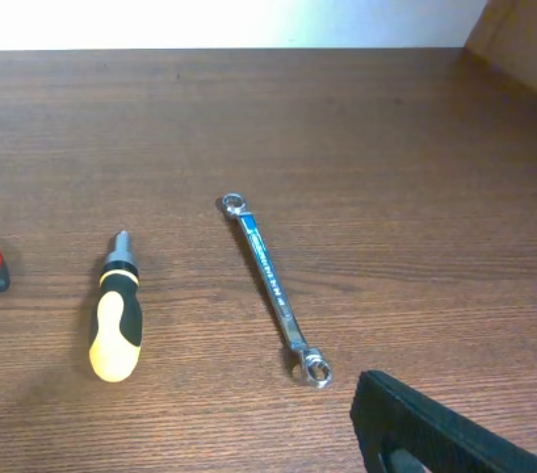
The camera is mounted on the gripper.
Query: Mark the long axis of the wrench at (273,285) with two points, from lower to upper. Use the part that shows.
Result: (317,389) and (233,191)
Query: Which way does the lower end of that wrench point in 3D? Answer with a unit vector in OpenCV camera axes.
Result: x=0.33, y=0.75, z=-0.58
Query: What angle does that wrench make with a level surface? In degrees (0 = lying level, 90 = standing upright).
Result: 3°
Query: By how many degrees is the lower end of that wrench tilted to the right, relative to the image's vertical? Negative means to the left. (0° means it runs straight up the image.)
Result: 23
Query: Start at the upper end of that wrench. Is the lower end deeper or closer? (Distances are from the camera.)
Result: closer
